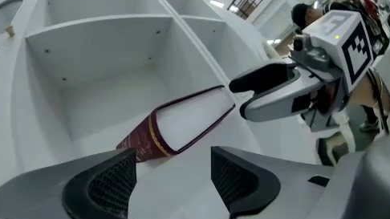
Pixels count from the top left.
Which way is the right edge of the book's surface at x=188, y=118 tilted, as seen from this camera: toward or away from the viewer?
Away from the viewer.
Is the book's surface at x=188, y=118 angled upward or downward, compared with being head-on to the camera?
Upward.
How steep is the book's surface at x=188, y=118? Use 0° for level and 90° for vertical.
85°.
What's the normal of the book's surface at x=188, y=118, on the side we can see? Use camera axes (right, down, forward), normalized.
x=0.68, y=-0.34, z=-0.65
